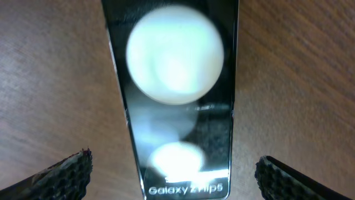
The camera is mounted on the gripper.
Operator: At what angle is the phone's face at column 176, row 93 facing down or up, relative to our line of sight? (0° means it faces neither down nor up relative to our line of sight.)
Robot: Down by 19 degrees
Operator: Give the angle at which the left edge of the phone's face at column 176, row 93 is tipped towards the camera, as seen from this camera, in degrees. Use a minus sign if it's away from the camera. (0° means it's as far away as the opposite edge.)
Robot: -1
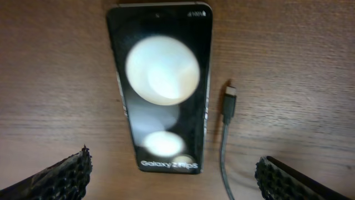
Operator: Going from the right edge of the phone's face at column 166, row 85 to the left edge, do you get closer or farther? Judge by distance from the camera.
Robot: Farther
